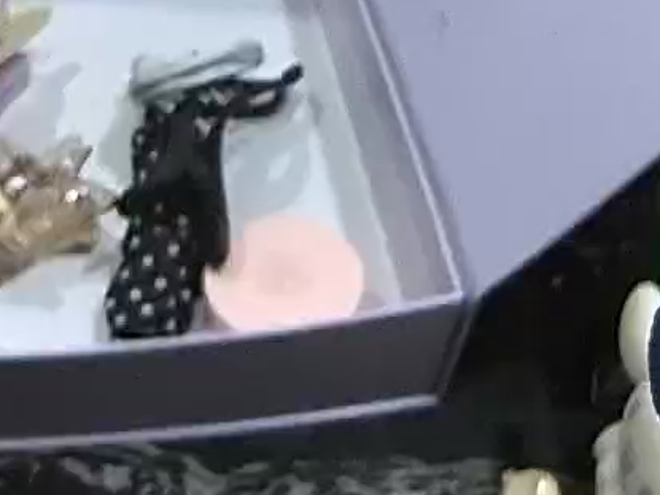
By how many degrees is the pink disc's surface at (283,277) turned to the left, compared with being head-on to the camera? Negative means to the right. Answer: -1
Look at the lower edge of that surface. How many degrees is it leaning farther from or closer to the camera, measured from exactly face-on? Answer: closer to the camera by 35 degrees
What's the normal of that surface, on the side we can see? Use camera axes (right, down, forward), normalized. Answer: [0.05, -0.60, -0.80]
